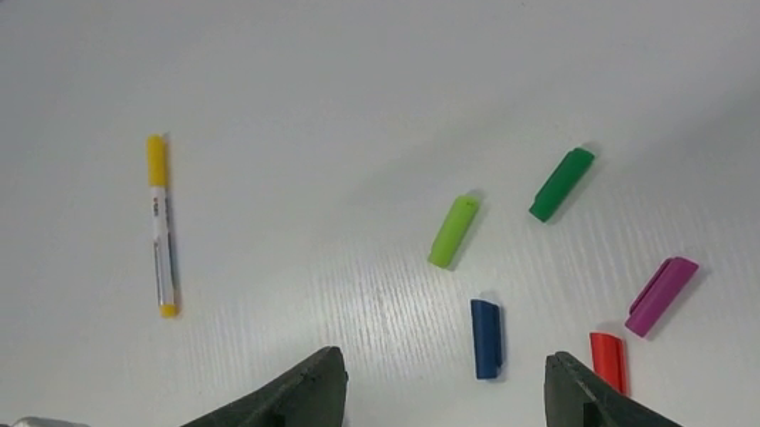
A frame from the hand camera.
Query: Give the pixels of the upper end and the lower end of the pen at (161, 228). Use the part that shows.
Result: (155, 135) and (167, 317)
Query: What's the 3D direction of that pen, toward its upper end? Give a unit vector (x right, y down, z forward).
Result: x=-0.15, y=-0.91, z=0.40
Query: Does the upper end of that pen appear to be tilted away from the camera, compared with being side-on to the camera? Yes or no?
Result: Yes
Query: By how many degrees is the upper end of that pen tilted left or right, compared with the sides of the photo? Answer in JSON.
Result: {"direction": "left", "degrees": 4}
